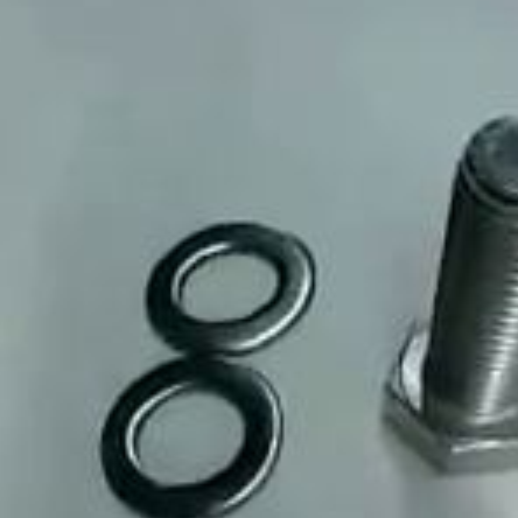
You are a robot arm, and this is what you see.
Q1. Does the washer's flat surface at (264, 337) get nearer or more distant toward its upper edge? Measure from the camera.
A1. More distant

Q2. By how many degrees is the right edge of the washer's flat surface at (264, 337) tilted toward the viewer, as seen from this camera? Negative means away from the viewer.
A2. 8

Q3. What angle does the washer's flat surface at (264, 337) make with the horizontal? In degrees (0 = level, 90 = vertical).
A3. 1 degree

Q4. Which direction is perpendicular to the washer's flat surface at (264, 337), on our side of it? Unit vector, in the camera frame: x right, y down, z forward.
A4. x=-0.11, y=-0.66, z=-0.75

